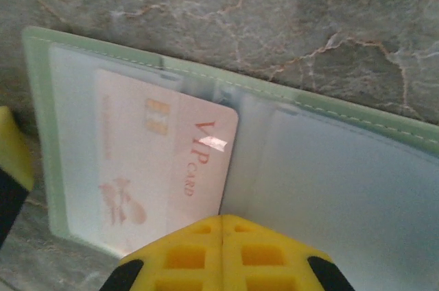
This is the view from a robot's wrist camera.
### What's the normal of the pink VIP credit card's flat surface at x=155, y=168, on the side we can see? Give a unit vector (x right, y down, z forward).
x=-0.39, y=0.39, z=-0.83

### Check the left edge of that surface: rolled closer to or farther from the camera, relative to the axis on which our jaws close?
farther from the camera

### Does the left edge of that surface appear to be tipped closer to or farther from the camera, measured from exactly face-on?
farther from the camera

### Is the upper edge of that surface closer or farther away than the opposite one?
closer

